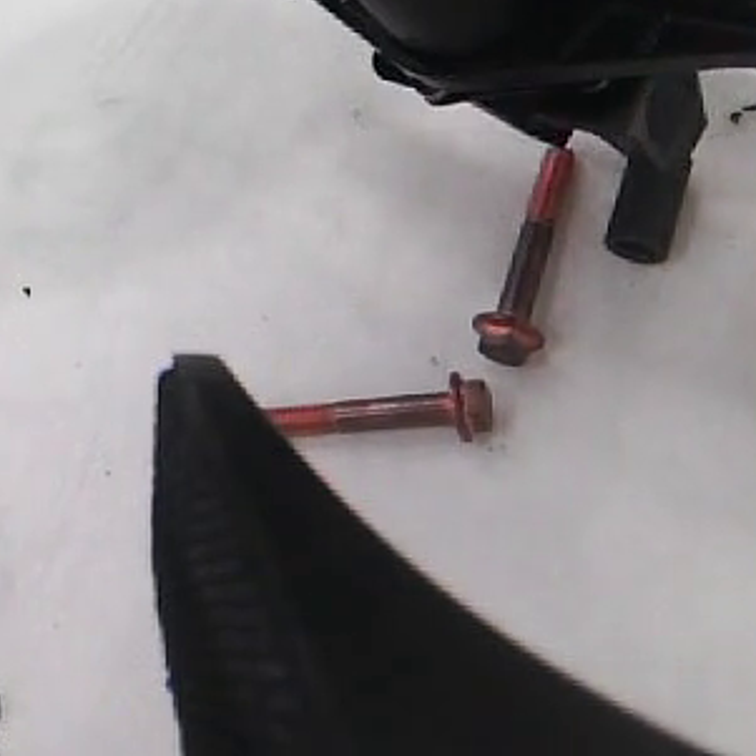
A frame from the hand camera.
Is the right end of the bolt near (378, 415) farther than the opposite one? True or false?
false
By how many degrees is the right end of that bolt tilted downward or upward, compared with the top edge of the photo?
up by 5°
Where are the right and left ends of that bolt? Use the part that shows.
(493, 405) and (268, 423)
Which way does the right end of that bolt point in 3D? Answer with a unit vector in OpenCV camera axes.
[0.98, -0.12, -0.18]
